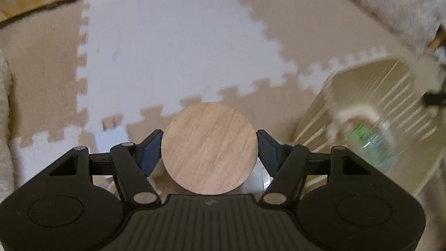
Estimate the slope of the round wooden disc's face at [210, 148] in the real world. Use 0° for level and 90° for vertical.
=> 6°
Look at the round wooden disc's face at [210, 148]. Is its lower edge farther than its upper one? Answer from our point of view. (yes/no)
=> No
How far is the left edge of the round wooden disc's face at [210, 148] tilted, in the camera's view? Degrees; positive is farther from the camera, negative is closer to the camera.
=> -1
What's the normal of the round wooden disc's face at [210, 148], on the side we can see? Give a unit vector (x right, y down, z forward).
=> (0.06, -0.37, -0.93)
